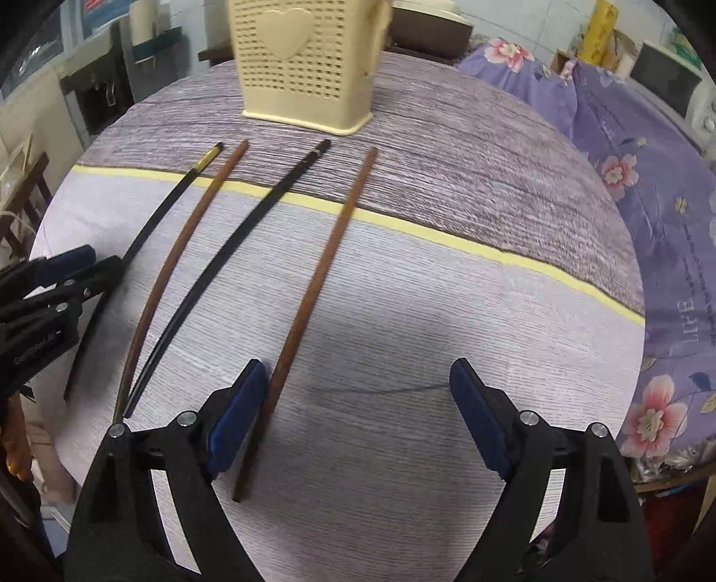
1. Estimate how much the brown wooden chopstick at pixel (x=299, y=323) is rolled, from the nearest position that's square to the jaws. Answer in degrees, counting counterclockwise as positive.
-22
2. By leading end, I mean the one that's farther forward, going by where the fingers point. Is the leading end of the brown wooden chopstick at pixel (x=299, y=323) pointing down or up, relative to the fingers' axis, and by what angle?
Up by 44 deg.
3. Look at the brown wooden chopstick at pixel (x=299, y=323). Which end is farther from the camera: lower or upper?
Upper.
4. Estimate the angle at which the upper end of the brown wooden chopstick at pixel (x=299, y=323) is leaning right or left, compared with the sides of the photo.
Right by 22 deg.
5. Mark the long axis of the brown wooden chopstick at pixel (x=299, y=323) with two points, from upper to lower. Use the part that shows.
(x=376, y=148) and (x=236, y=501)
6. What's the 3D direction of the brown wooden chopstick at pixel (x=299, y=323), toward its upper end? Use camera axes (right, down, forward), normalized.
[0.27, -0.83, 0.49]
